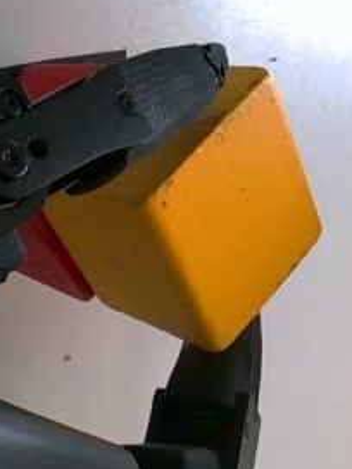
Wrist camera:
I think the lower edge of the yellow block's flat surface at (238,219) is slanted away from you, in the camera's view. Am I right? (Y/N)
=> Y
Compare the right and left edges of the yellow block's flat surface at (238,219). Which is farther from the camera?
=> right
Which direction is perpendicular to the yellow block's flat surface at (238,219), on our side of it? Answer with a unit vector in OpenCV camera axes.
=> [0.66, 0.21, -0.72]
